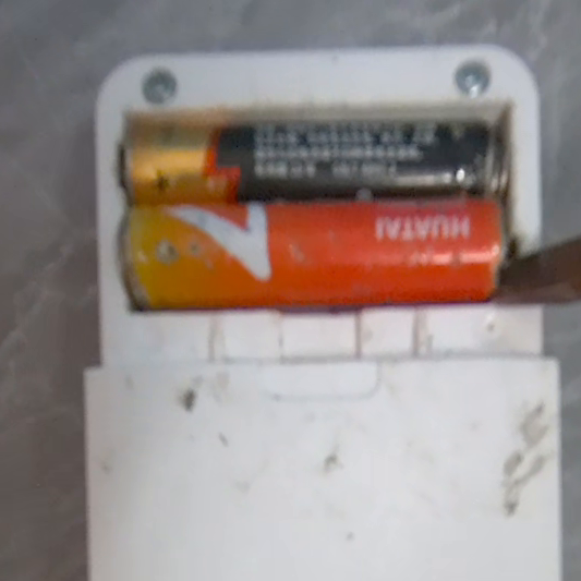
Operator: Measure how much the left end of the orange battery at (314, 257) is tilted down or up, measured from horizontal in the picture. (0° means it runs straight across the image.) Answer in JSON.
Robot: {"direction": "down", "degrees": 2}
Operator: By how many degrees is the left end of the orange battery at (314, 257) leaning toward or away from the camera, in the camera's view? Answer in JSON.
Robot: {"direction": "away", "degrees": 2}
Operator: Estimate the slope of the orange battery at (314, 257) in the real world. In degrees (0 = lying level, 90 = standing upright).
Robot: 11°.
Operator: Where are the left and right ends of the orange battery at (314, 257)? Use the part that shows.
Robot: (122, 263) and (504, 251)
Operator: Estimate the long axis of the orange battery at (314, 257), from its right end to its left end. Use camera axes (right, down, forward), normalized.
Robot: x=-1.00, y=0.04, z=0.07
